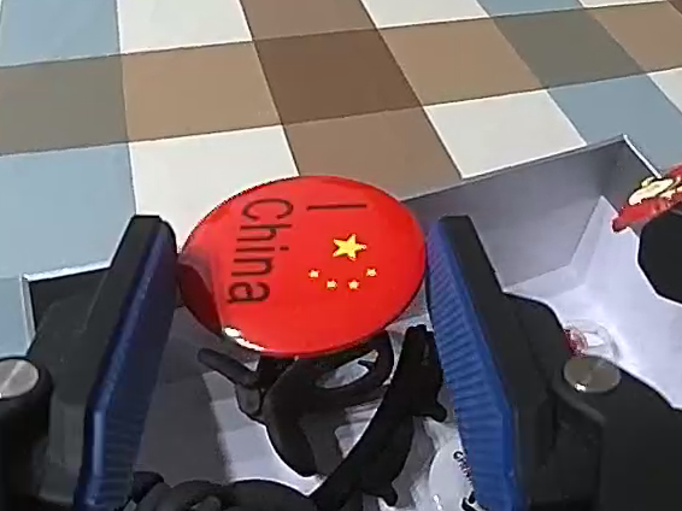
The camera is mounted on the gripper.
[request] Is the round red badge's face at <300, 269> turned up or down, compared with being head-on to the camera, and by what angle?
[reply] up by 36 degrees
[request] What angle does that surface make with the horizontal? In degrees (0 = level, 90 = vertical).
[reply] 8 degrees
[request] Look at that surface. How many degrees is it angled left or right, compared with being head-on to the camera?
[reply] left by 6 degrees
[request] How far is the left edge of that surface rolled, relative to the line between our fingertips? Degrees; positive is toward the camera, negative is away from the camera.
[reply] -6
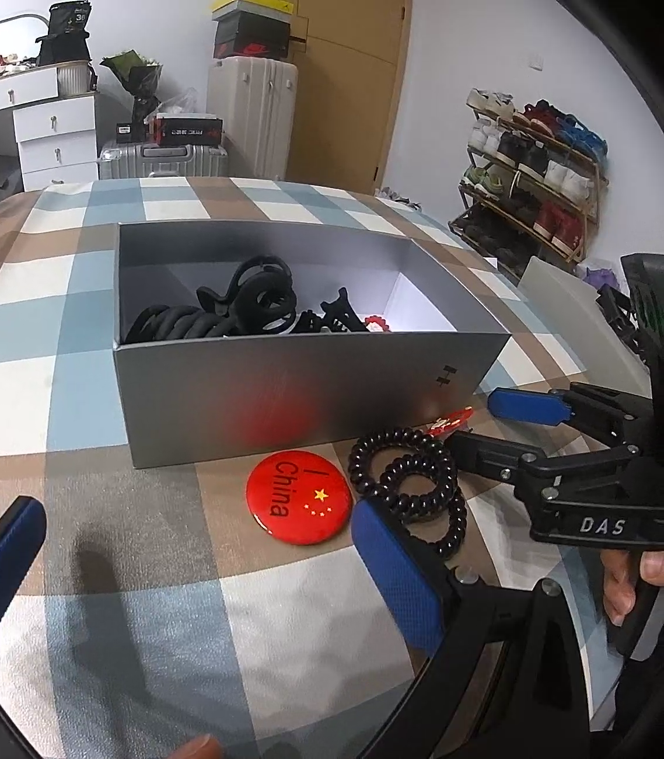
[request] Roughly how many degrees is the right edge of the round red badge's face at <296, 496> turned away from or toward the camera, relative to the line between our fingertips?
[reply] toward by 2 degrees
